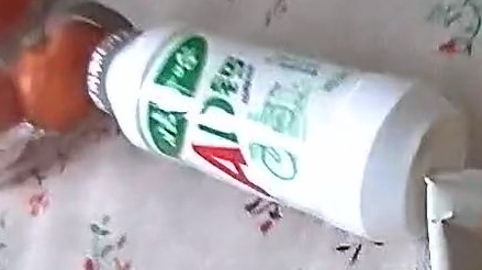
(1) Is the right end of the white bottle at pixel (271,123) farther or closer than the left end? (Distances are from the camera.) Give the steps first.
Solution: Ends: right (456,187); left (89,62)
Axis, left to right (right, down, forward): x=0.75, y=0.27, z=-0.61
Result: Closer.
